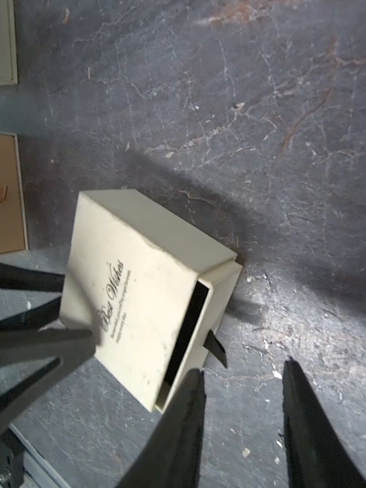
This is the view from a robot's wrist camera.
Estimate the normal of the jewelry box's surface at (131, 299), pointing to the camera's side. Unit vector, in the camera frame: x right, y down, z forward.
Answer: x=-0.62, y=0.14, z=-0.77
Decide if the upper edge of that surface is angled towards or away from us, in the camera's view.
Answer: Towards.
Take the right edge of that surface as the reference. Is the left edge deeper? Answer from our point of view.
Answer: Yes.
